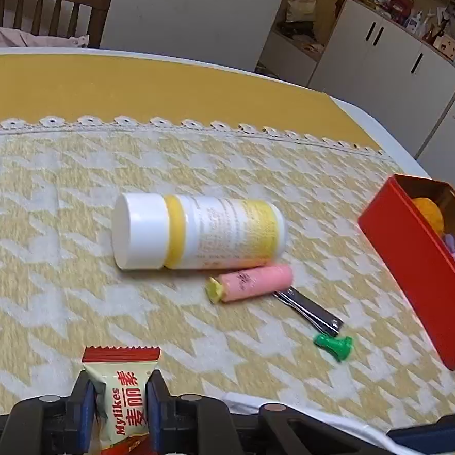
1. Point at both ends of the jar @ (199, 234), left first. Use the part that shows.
(112, 233) and (286, 236)
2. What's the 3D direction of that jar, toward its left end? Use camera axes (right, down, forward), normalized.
[-0.86, -0.02, -0.51]
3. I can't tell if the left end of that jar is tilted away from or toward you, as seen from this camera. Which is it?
Toward.
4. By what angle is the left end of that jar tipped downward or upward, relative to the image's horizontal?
1° up.
